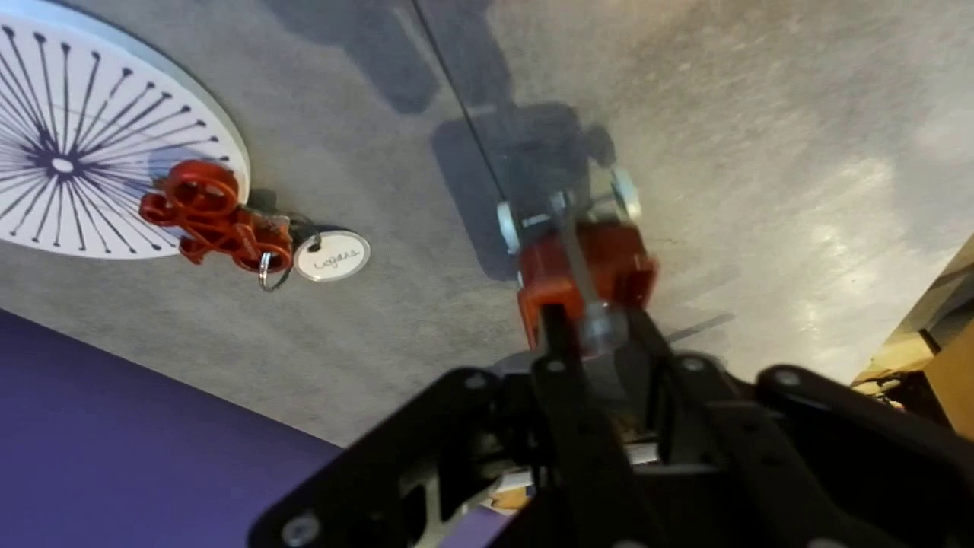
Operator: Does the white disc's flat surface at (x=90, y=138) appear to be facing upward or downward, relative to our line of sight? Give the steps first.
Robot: Normal (right, down, forward): x=0.13, y=0.84, z=-0.53
Result: Down
